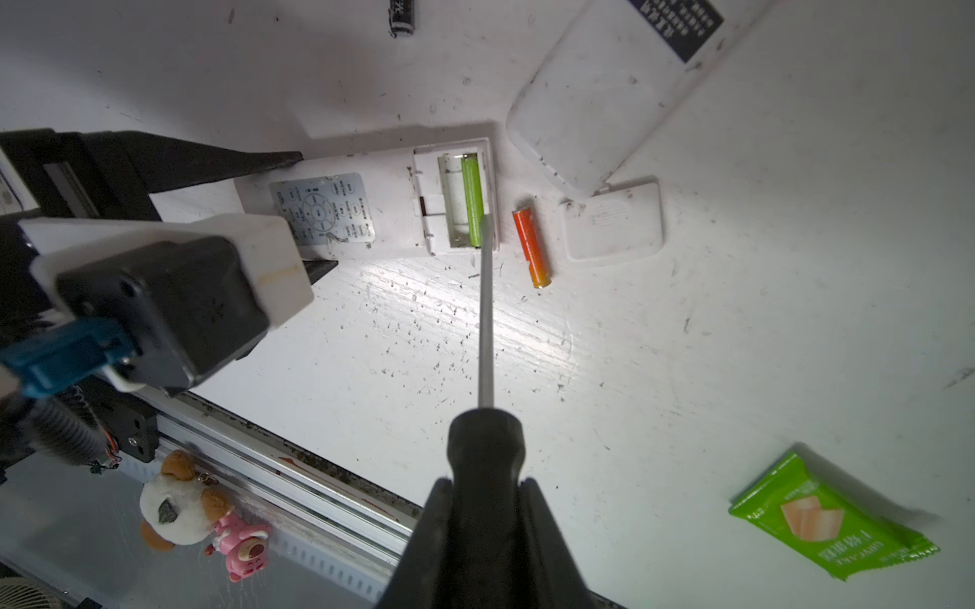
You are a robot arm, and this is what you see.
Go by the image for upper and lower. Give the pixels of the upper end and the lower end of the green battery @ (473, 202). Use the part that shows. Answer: (469, 154) and (477, 247)
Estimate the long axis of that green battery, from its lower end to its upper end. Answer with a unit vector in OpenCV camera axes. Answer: x=-0.08, y=-0.93, z=-0.37
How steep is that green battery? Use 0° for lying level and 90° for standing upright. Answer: 0°
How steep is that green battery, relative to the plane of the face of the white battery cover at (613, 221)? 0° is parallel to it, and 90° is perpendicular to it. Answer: 1°
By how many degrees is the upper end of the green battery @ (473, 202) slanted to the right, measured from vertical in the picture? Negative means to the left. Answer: -5
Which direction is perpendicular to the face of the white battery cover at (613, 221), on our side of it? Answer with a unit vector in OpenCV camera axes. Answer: x=-0.21, y=0.36, z=-0.91
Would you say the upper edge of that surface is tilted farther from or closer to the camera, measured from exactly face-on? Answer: closer
